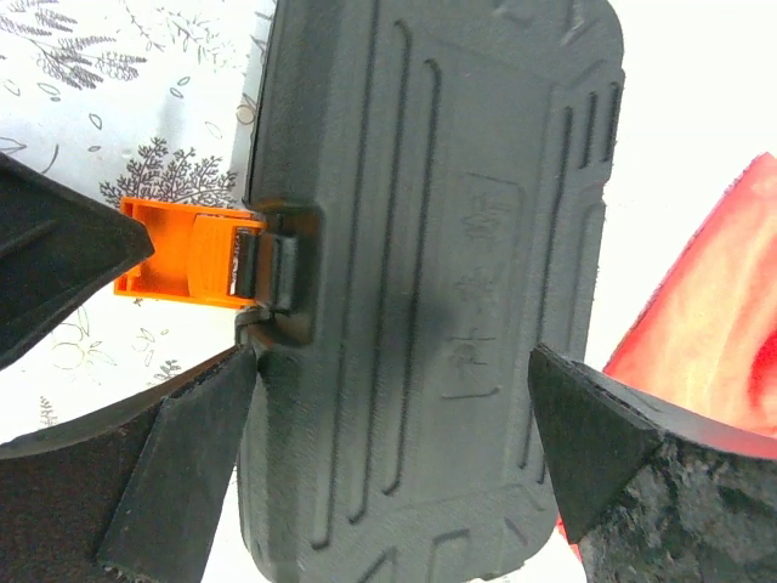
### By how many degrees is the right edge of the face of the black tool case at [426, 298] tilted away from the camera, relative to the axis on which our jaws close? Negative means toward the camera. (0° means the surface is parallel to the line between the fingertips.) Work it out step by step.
Normal (right, down, forward): (0.45, 0.12, -0.88)
Line between the fingertips: (1.00, 0.00, -0.02)
Result: 28

